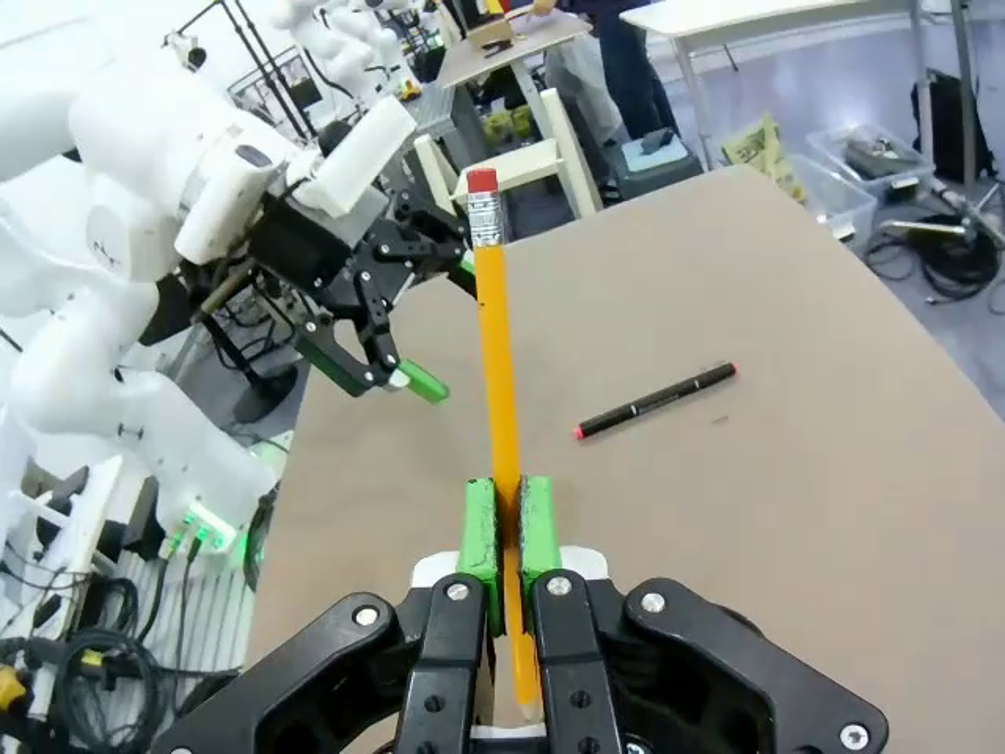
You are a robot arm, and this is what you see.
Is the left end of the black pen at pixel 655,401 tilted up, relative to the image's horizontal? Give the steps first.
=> Ends: left 574,433; right 735,367
Result: no
